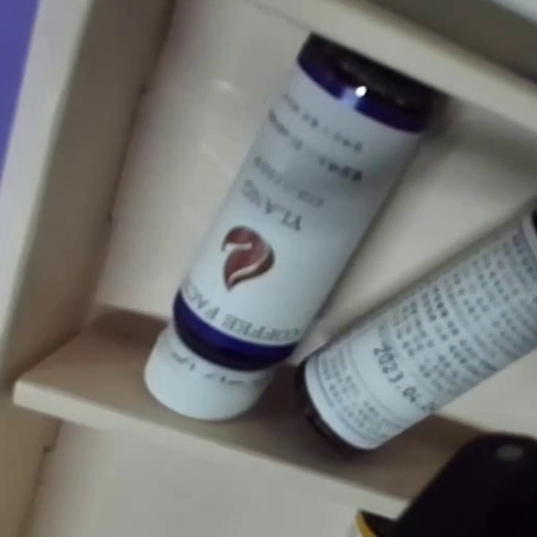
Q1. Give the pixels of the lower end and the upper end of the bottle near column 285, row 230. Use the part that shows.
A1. column 184, row 414 and column 381, row 58

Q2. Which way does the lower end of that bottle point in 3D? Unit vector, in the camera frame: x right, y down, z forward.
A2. [-0.39, 0.79, 0.48]

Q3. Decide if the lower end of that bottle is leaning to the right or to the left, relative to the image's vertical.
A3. Left.

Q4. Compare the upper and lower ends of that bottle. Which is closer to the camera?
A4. The upper end.

